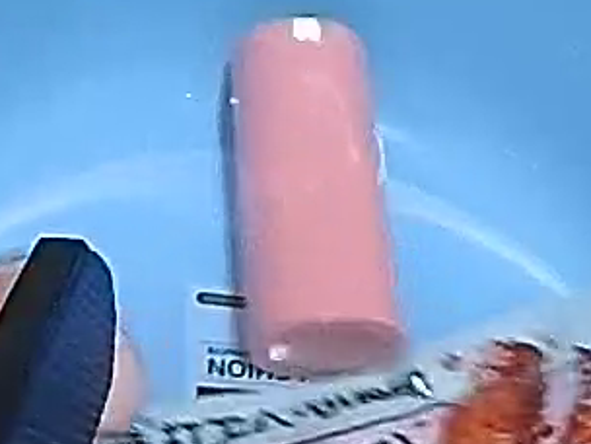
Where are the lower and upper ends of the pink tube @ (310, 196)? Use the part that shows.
(325, 373) and (297, 18)
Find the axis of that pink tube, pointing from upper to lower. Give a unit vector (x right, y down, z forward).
[0.05, 0.84, -0.53]
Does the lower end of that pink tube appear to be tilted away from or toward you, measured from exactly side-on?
Toward
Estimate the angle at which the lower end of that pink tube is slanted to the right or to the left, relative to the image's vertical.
4° right
